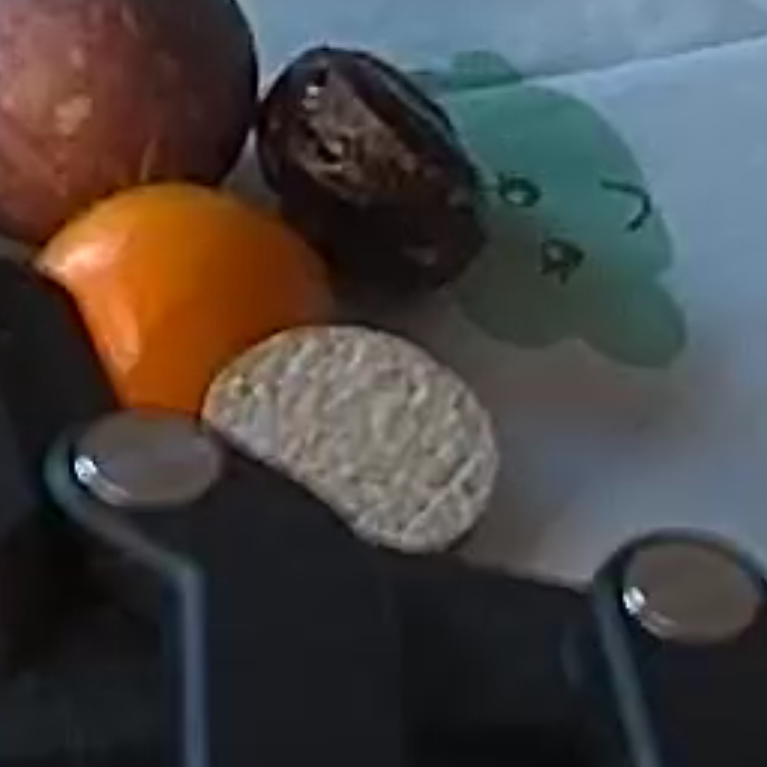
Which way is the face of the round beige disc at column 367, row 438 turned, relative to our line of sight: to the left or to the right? to the right
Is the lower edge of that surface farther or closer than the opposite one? closer
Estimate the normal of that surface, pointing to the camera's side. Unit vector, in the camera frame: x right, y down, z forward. [0.29, -0.66, -0.69]
